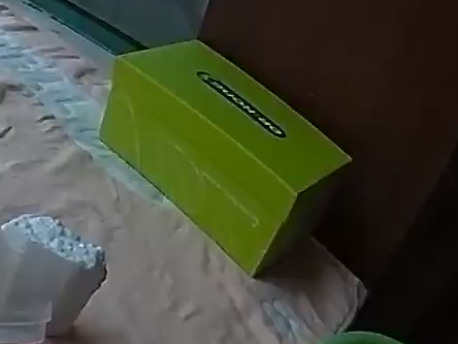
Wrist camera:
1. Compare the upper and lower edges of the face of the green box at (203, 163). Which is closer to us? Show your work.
Normal (right, down, forward): (-0.52, 0.22, -0.82)
Result: upper
